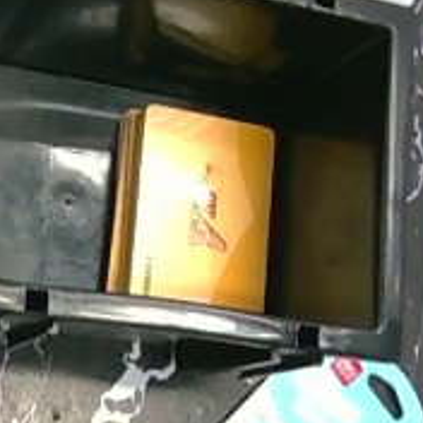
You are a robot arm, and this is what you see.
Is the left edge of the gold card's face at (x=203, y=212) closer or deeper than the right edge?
closer
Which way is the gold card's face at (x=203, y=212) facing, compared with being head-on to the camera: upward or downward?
up
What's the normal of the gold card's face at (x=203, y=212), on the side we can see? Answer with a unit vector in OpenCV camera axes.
[0.47, -0.25, -0.85]
